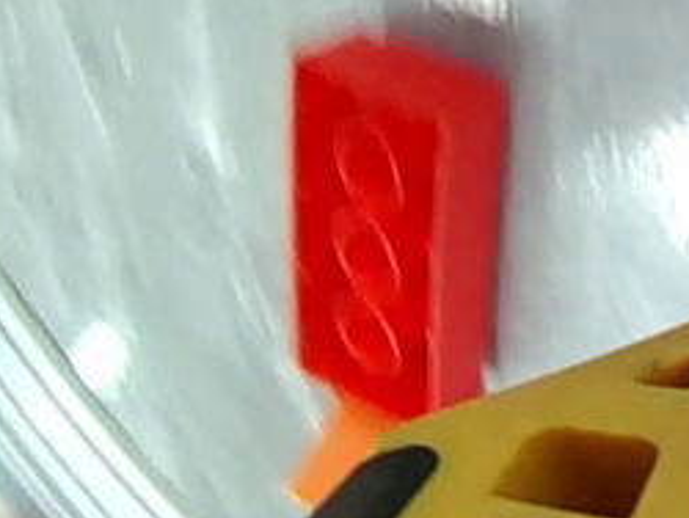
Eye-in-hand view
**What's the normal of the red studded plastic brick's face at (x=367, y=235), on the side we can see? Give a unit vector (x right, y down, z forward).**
[-0.55, 0.41, -0.73]

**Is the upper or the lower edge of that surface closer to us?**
Upper.

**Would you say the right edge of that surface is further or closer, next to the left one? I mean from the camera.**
Closer.

